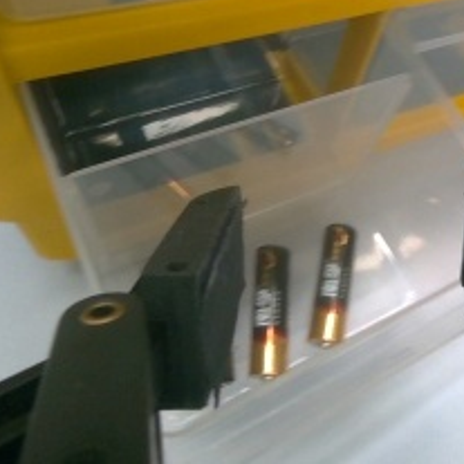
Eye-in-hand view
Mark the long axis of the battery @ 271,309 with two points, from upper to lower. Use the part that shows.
273,245 and 268,377
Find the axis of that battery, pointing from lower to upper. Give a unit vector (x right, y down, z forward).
[0.07, -0.91, 0.42]
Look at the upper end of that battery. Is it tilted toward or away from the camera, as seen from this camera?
Away from the camera.
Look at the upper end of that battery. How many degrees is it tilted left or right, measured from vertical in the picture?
Right by 2 deg.
